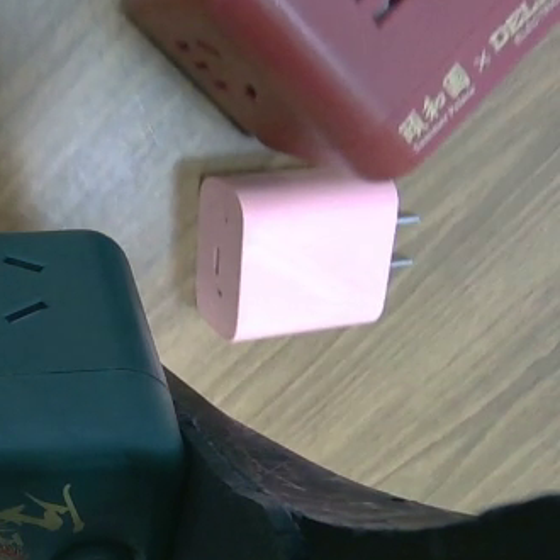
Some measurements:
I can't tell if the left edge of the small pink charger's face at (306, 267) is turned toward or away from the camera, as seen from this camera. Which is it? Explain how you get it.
Normal (right, down, forward): x=0.47, y=0.37, z=-0.80
Result: toward

